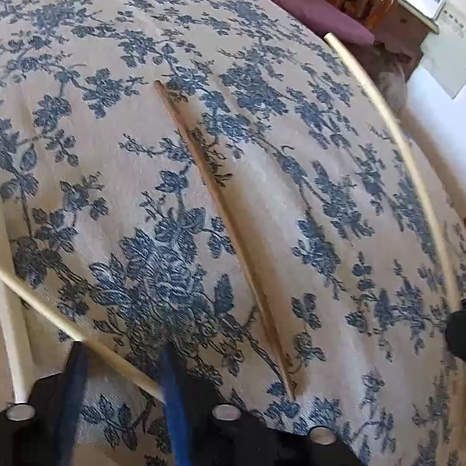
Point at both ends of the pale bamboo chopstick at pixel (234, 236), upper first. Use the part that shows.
(155, 81) and (292, 400)

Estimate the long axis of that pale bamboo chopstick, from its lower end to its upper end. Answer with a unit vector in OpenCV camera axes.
[-0.37, -0.86, 0.34]

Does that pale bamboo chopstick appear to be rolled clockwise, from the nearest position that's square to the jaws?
No.

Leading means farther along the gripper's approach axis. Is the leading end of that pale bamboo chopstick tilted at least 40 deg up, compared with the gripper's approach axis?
Yes.

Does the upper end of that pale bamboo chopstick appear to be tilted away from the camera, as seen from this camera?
Yes.

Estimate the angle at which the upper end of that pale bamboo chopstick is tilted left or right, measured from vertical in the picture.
23 deg left.

